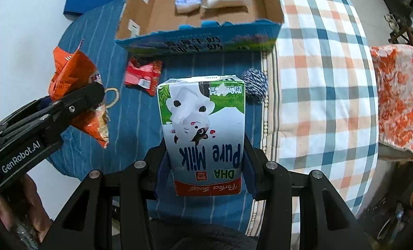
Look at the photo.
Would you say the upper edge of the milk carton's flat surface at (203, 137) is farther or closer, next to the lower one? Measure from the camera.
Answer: closer
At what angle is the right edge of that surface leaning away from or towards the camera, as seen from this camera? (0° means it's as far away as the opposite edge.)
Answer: 4 deg towards the camera
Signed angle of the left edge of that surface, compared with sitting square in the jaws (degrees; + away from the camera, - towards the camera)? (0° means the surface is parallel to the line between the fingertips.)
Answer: 3
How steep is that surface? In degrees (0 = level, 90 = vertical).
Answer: 24 deg
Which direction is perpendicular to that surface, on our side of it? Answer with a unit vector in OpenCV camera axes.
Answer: (-0.05, 0.39, -0.92)
